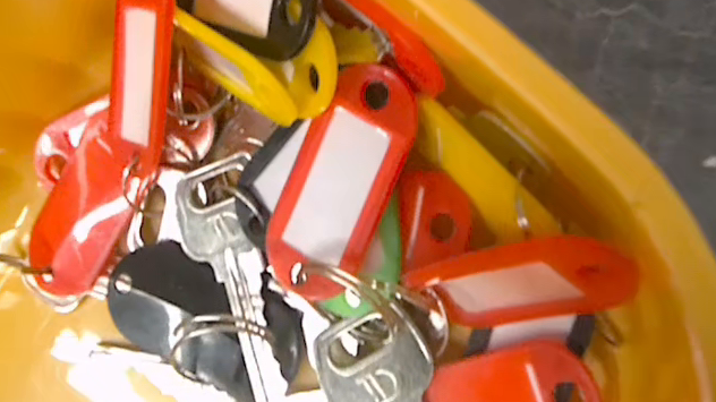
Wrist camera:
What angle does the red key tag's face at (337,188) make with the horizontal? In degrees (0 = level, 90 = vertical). 7 degrees
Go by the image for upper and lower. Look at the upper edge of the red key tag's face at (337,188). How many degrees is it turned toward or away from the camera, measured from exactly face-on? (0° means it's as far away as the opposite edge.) Toward by 8 degrees
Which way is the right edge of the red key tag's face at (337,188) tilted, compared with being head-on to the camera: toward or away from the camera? Toward
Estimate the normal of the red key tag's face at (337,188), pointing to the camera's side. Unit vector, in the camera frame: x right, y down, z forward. x=-0.24, y=0.15, z=-0.96
